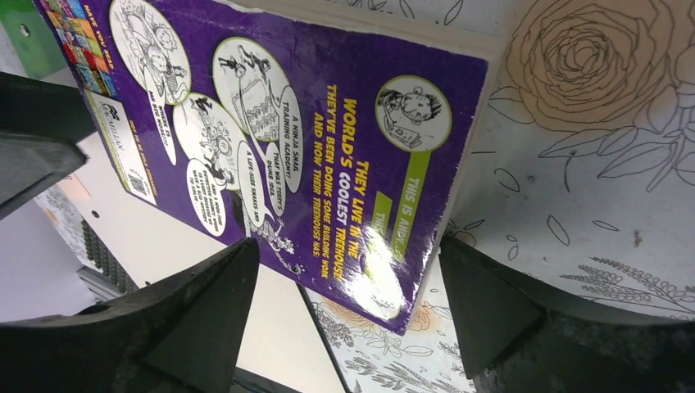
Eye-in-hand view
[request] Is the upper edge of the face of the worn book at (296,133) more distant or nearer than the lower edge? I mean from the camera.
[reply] nearer
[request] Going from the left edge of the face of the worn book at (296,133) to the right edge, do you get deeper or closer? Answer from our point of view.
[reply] closer
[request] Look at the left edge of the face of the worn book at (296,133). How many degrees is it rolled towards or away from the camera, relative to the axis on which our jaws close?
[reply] 28° away
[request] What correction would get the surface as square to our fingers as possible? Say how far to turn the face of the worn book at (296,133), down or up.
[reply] turn it 13° down
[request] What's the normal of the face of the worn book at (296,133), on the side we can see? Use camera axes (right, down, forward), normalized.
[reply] (-0.48, 0.53, -0.70)
